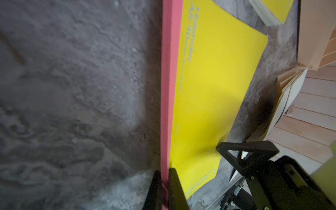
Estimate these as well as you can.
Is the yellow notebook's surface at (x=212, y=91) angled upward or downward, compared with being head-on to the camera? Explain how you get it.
Normal (right, down, forward): (0.62, 0.34, -0.71)
Result: Downward.
